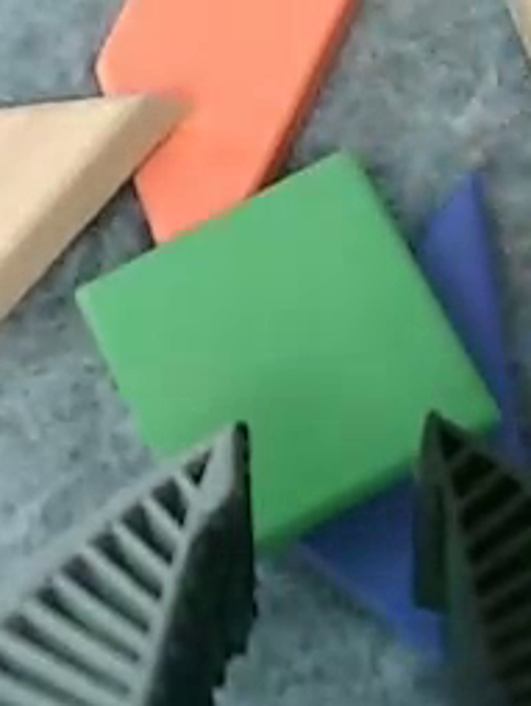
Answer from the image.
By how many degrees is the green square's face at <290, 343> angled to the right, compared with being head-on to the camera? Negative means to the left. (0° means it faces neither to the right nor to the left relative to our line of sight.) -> -9
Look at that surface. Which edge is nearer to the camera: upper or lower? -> Lower
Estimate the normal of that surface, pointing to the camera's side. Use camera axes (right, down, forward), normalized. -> x=-0.18, y=-0.17, z=-0.97
